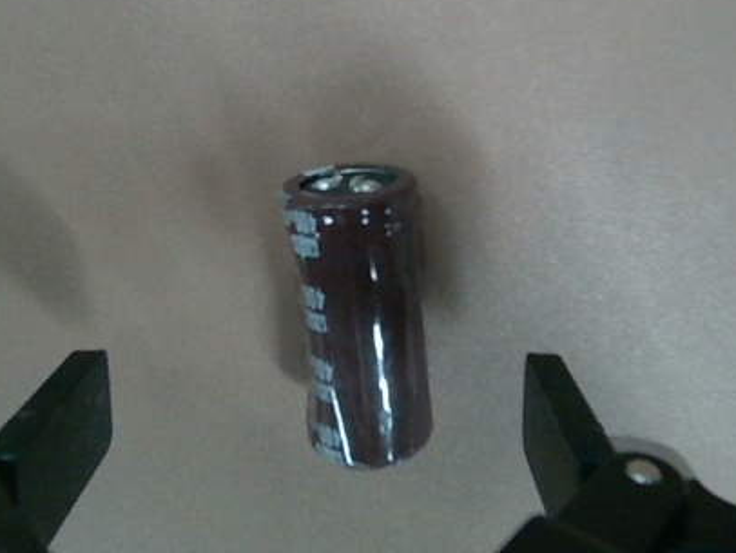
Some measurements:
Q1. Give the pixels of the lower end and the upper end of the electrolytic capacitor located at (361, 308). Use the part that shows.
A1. (378, 467) and (346, 163)

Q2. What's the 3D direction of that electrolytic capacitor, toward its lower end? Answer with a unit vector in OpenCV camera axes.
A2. [0.10, 0.92, 0.37]

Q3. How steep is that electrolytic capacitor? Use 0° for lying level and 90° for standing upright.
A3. 1°.

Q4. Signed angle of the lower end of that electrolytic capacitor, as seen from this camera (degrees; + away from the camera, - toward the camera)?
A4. 25

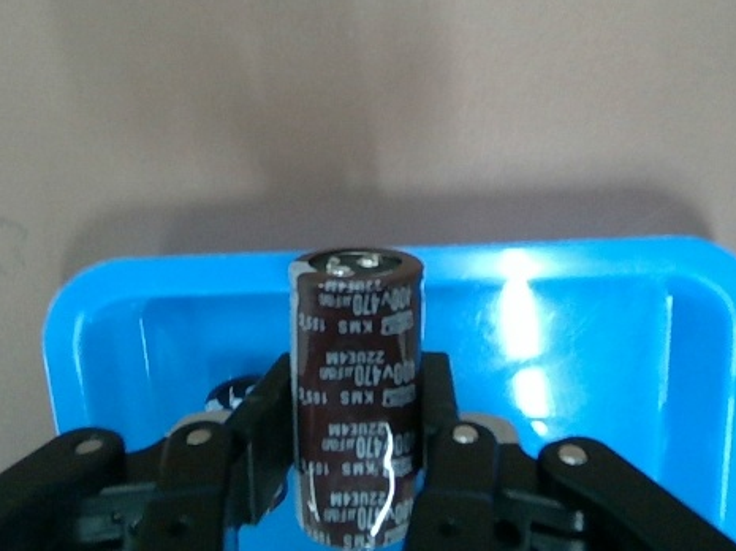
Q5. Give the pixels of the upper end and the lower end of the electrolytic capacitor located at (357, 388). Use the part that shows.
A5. (358, 247) and (357, 550)

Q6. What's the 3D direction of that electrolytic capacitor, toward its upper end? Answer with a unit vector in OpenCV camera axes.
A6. [0.00, -0.98, -0.20]

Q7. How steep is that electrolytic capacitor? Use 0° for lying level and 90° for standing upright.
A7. 9°.

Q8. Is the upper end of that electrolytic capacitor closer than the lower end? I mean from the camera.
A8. Yes.

